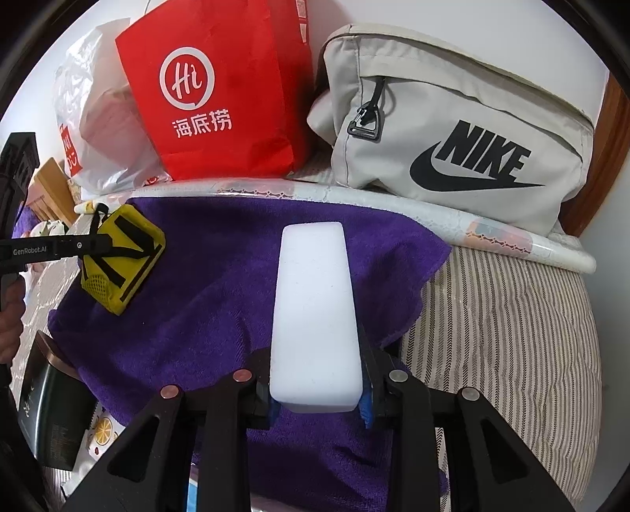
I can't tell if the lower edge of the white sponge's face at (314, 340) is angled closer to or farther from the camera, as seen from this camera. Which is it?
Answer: closer
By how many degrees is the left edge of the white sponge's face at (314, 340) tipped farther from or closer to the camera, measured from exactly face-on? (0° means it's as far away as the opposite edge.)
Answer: 3° farther
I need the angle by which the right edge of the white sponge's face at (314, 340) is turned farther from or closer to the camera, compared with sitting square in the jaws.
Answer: 2° closer
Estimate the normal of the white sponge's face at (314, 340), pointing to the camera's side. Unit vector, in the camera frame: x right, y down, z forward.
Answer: (-0.04, -0.72, -0.69)
